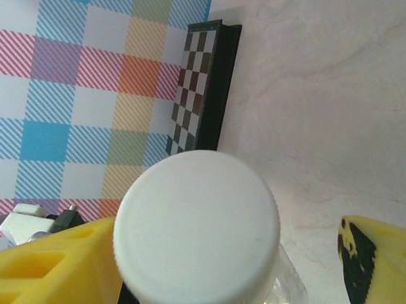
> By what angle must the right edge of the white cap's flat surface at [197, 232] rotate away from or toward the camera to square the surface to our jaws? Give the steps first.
Normal (right, down, forward): (-0.12, -0.60, -0.79)
Line between the fingertips: (1.00, -0.01, -0.09)
Result: Turn it away from the camera by 2 degrees
